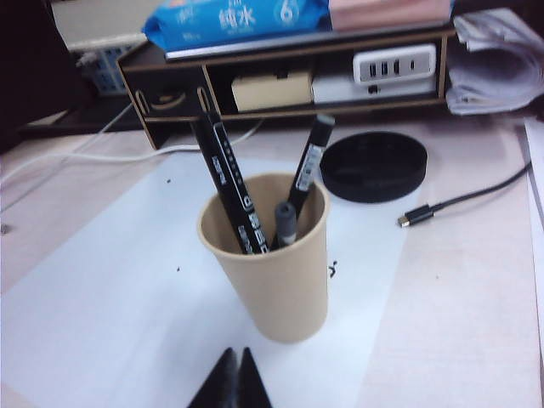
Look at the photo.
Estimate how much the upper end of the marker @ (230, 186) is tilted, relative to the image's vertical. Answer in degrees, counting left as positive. 21
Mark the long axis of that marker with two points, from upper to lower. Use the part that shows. (202, 114) and (257, 255)
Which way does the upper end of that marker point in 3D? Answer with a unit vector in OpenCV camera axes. (-0.35, -0.93, -0.15)
